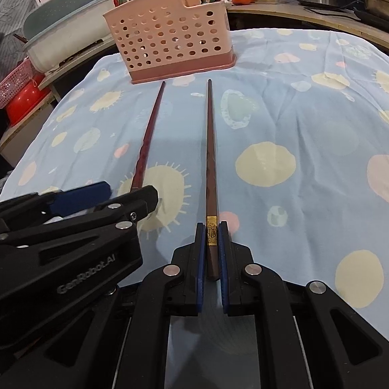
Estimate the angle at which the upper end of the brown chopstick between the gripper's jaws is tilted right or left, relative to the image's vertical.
Left by 1°.
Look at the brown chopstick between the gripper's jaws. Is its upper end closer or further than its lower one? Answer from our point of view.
Further.
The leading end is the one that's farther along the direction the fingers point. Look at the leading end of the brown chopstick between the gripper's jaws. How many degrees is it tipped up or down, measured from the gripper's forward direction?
Up by 34°.
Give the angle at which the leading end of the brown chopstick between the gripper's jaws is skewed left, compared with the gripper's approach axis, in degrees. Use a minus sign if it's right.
1
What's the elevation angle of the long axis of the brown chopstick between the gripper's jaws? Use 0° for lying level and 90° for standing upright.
5°.
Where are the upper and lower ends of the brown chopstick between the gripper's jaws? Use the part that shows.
(209,79) and (213,280)
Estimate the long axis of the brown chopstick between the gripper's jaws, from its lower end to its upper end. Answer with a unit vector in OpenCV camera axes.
x=0.04, y=-0.80, z=0.60
